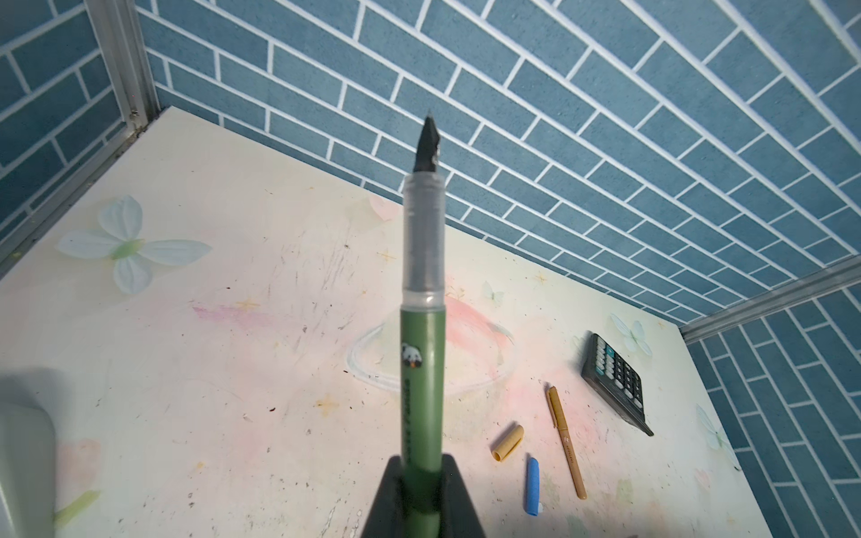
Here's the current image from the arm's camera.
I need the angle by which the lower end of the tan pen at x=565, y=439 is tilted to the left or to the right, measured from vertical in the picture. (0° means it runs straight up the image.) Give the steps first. Ends: lower x=583, y=499; upper x=549, y=387
Result: 17° right.
